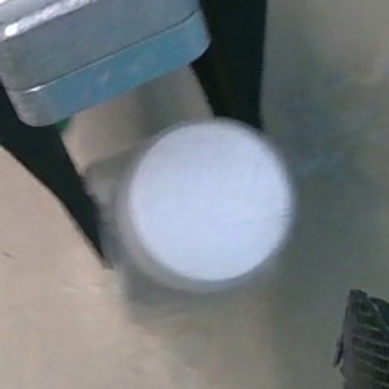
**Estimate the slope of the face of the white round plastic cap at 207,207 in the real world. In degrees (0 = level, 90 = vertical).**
16 degrees

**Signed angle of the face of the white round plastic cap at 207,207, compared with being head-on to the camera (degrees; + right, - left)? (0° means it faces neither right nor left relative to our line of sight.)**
9

